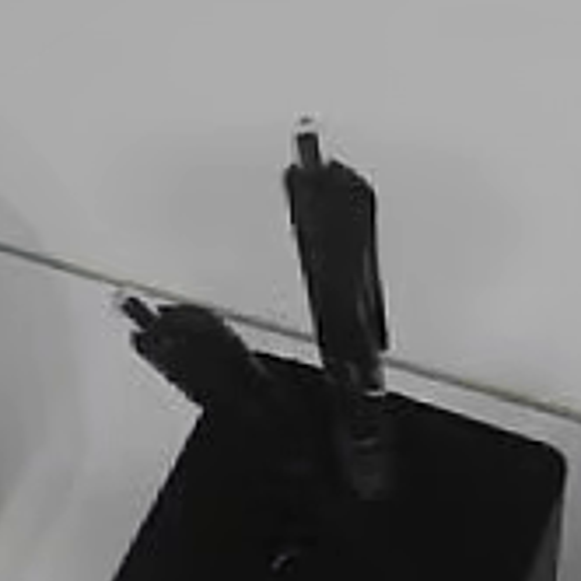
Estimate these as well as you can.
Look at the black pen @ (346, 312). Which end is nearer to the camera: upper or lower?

upper

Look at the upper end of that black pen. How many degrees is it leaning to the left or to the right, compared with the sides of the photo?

left by 9 degrees

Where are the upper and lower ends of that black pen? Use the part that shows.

(317, 119) and (375, 501)

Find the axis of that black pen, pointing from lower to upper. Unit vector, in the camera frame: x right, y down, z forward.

(-0.13, -0.77, -0.62)

